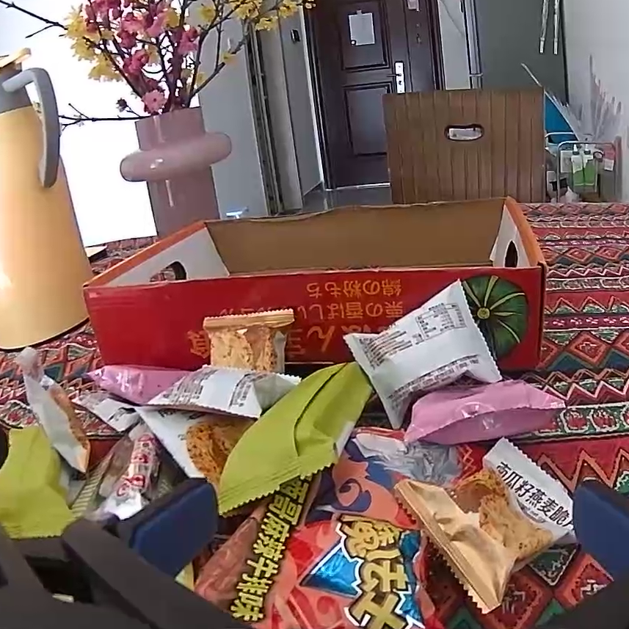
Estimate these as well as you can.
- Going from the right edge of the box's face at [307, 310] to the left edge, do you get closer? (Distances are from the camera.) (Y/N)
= N
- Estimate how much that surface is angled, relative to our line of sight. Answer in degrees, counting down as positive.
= 23
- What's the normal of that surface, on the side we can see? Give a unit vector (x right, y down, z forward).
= x=-0.24, y=0.38, z=-0.89
